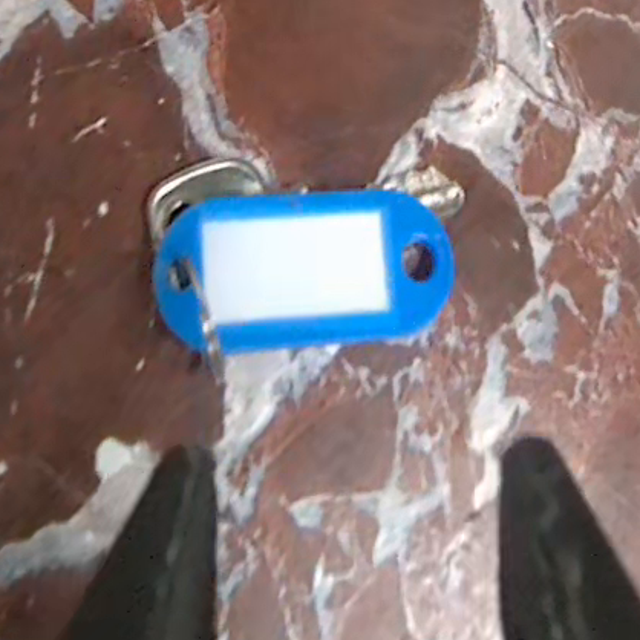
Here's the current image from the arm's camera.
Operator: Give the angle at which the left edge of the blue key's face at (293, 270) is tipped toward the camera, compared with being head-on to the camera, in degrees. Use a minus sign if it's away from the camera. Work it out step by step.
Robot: Normal (right, down, forward): [0.24, -0.05, -0.97]
Result: 12
